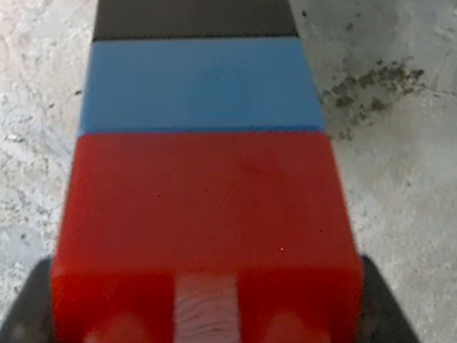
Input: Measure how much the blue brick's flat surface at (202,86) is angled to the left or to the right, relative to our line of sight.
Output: 4 deg right
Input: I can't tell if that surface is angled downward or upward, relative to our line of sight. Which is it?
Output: up
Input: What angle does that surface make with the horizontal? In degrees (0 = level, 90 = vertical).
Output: 90 deg
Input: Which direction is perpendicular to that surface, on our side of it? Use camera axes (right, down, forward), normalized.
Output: x=0.06, y=-0.75, z=-0.66
